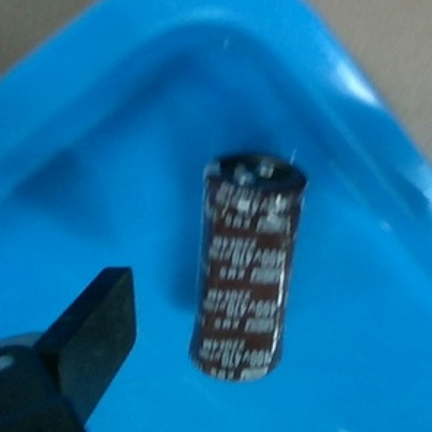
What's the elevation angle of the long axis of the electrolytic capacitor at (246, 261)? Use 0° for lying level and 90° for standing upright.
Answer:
1 deg.
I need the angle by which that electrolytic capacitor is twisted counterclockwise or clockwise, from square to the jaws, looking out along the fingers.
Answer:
CW by 9 deg.
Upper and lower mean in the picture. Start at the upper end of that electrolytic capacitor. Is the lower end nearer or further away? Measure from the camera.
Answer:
Further away.
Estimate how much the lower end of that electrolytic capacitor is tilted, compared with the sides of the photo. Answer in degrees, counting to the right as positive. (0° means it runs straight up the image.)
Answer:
-6
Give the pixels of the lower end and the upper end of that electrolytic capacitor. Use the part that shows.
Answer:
(232, 380) and (258, 154)
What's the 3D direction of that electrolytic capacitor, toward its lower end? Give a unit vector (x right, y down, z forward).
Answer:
x=-0.07, y=0.91, z=0.42
